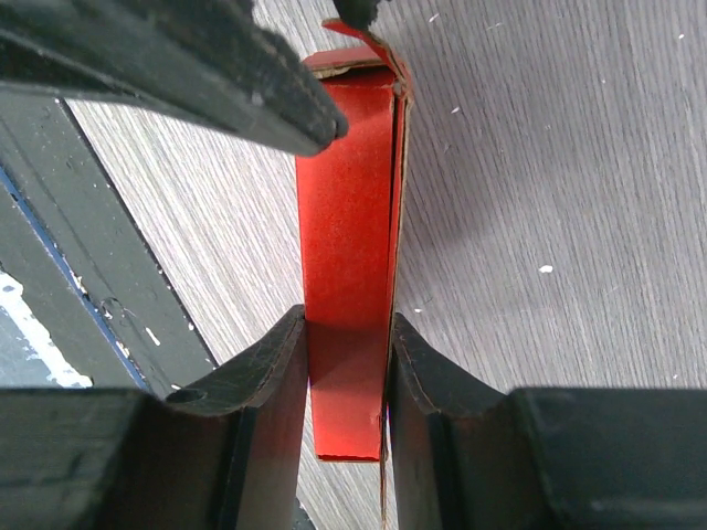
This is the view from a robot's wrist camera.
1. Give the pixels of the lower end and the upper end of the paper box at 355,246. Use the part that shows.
339,460 and 372,23
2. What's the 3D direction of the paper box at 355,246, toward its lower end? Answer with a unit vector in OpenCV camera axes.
x=-0.07, y=0.87, z=0.49
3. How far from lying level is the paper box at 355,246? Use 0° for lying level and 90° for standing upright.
3 degrees.
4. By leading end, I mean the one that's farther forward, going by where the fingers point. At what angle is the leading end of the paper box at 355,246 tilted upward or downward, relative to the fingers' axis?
69 degrees up.
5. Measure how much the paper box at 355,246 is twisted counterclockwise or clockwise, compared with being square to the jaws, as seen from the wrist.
4 degrees CW.
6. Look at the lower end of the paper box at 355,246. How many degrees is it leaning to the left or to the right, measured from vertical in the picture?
4 degrees left.
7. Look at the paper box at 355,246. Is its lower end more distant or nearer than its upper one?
More distant.
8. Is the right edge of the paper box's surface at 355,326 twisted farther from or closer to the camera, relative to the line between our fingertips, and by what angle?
8 degrees closer.
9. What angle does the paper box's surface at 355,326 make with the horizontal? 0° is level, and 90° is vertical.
4 degrees.
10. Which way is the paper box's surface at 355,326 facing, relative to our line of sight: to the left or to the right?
Left.
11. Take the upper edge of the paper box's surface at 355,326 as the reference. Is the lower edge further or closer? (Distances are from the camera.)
Further.
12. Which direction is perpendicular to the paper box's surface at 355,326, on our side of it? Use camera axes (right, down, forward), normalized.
x=-0.15, y=0.45, z=-0.88
